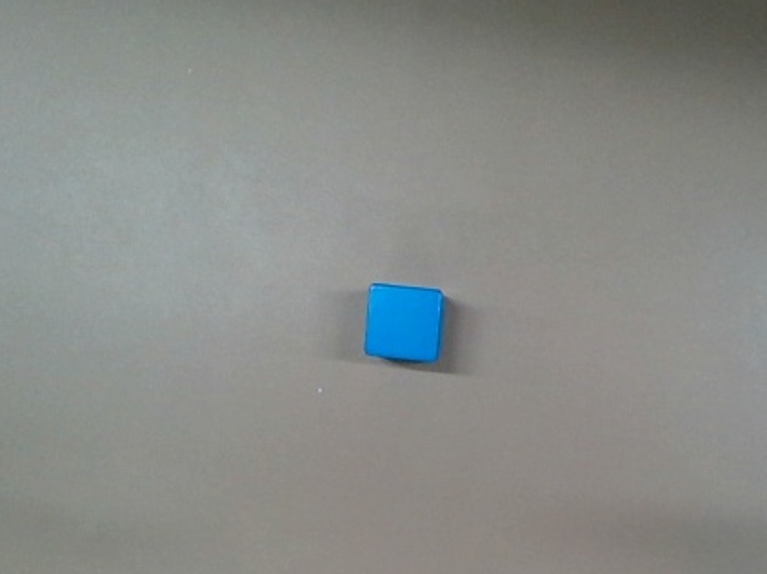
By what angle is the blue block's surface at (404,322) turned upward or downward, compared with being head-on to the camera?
0 degrees
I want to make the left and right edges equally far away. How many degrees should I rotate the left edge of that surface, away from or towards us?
Turn it 4 degrees towards us
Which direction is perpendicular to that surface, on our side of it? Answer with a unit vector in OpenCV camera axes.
[-0.09, -0.05, -0.99]
